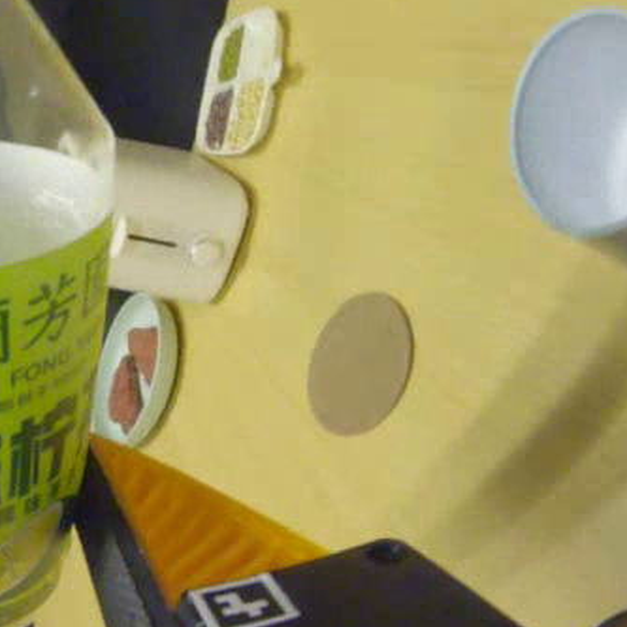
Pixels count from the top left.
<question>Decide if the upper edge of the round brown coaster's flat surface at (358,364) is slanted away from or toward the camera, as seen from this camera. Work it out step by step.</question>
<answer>Normal (right, down, forward): (-0.82, -0.20, -0.54)
Result: Away</answer>
